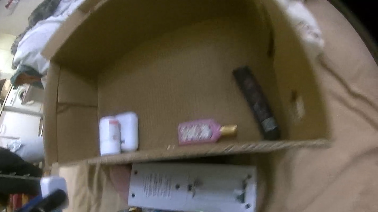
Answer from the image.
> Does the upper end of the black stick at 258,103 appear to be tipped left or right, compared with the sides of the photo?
left
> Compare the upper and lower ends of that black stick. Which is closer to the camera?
lower
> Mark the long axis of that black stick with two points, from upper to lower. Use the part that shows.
238,67 and 273,141
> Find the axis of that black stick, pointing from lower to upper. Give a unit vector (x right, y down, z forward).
x=-0.33, y=-0.86, z=0.40
